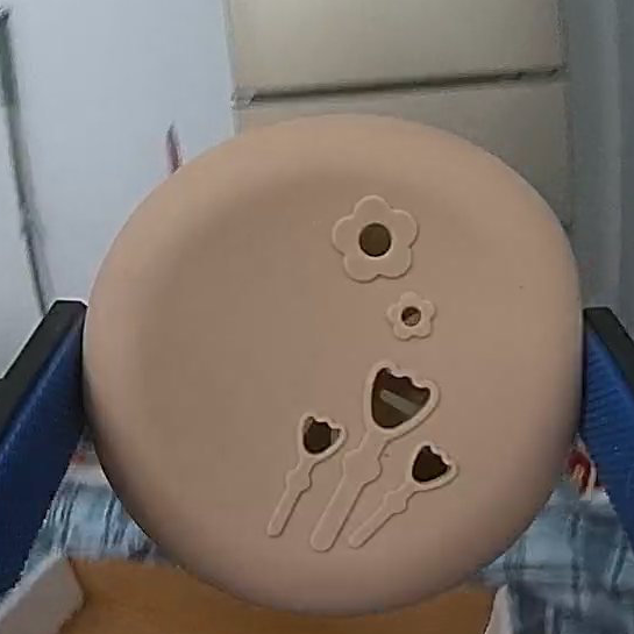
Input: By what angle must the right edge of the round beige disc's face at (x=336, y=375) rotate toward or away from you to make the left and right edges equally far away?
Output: 0°.
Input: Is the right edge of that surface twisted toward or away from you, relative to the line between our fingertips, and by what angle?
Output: 1° toward me.
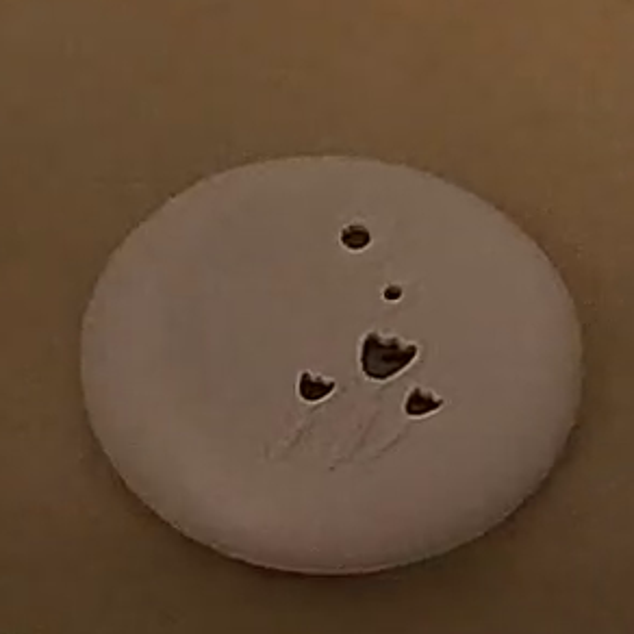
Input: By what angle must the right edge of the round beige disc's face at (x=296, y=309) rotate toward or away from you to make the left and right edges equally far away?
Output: 0°.
